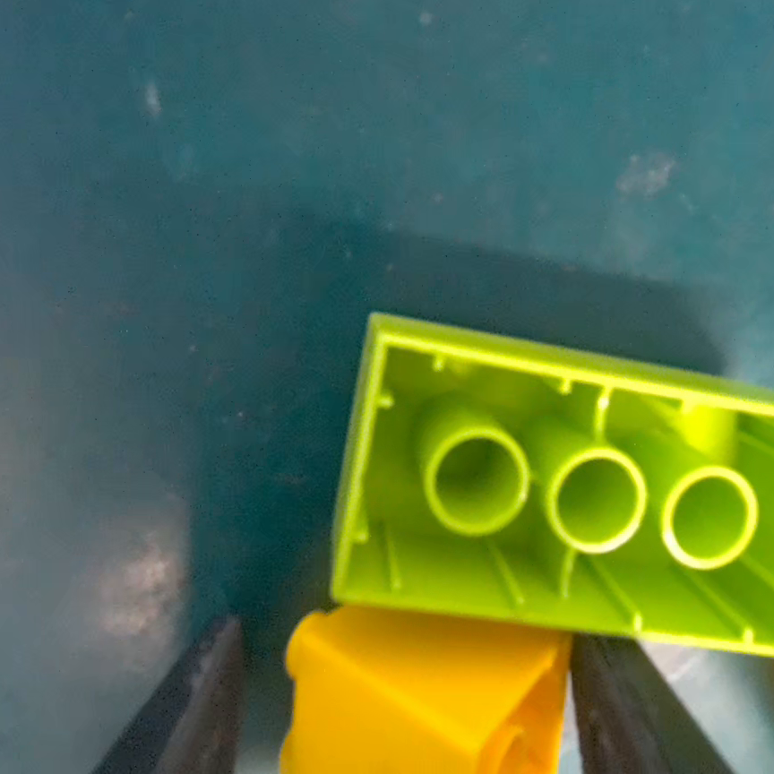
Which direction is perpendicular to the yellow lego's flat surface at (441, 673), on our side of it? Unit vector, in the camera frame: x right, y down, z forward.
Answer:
[0.08, -0.86, -0.50]
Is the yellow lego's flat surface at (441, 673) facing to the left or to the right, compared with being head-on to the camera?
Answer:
Right.
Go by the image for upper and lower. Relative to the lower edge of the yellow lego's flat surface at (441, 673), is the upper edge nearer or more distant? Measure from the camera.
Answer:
More distant.
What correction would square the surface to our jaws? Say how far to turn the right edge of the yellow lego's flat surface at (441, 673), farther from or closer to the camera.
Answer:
Turn it 5 degrees closer to the camera.
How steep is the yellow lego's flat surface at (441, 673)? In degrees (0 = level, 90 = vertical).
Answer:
75 degrees.
